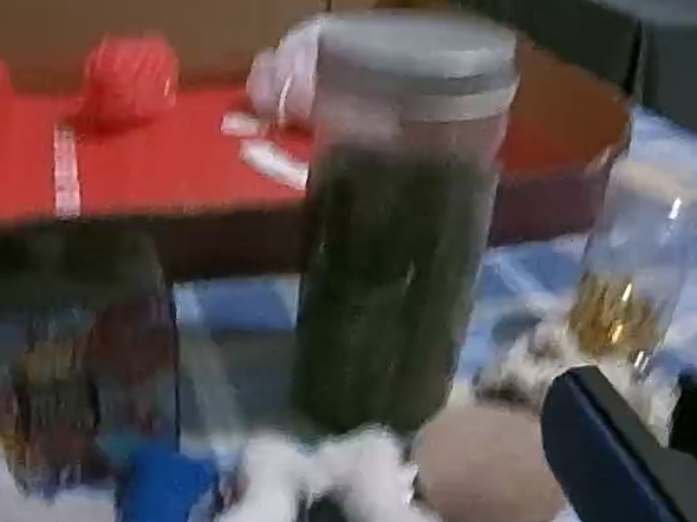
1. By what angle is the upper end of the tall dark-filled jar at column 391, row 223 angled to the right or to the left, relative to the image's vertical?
7° right
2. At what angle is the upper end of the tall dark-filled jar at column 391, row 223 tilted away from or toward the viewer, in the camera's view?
28° toward
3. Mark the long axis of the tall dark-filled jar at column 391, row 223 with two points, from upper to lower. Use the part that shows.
column 412, row 11 and column 361, row 434
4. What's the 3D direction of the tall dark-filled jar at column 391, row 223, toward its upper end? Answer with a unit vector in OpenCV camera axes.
[0.09, -0.87, -0.49]
